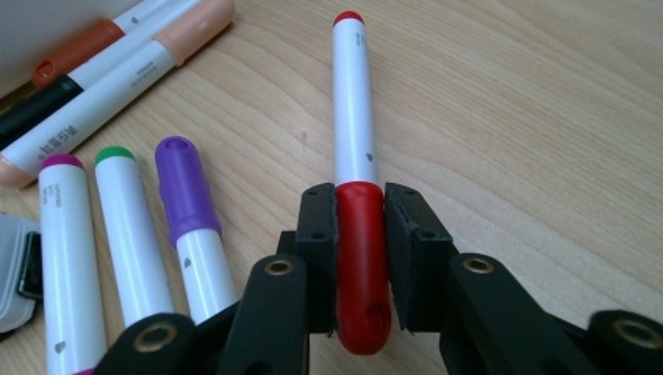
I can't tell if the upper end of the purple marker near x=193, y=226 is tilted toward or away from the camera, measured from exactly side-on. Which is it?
Away
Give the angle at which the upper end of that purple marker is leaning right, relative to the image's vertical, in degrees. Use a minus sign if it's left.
-15
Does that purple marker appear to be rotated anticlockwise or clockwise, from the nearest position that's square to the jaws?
Anticlockwise
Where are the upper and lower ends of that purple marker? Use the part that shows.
x=169, y=137 and x=217, y=316
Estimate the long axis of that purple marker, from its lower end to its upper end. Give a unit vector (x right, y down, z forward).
(-0.39, -0.83, 0.40)
